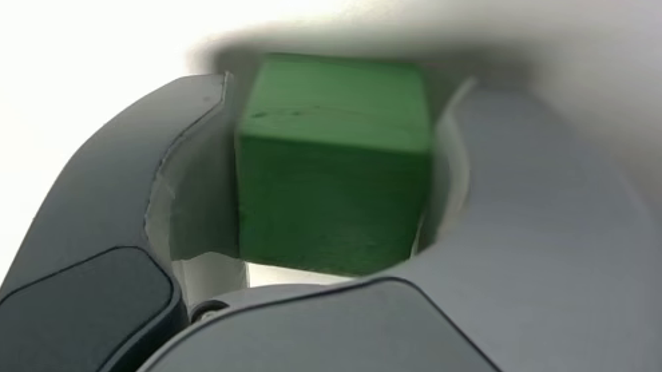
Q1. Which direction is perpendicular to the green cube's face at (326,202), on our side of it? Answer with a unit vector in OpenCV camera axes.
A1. x=-0.06, y=0.57, z=-0.82

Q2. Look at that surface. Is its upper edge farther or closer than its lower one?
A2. Closer

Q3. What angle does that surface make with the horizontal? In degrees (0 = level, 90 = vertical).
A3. 6°

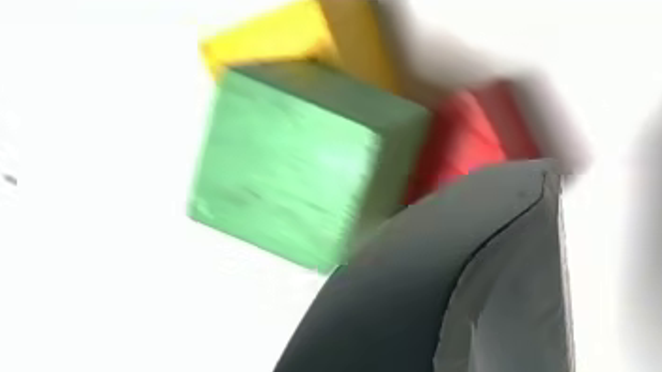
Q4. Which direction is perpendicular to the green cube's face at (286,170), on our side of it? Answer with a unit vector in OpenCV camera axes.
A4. x=-0.41, y=0.23, z=-0.89

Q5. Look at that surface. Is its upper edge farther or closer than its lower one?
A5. Closer

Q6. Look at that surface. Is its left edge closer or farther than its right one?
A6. Farther

